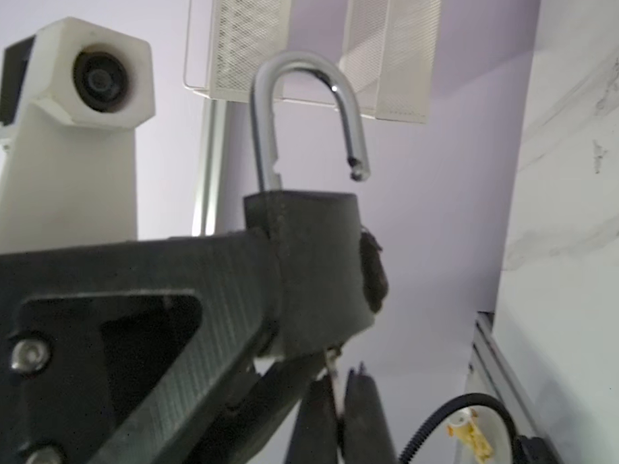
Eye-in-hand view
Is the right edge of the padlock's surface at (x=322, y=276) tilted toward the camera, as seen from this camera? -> No.
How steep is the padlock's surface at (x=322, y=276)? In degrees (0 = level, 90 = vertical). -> 40°.
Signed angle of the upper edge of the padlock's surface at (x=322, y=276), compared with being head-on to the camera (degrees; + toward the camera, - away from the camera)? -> -4
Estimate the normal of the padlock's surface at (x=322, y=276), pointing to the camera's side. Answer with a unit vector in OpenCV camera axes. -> [0.76, -0.09, -0.65]
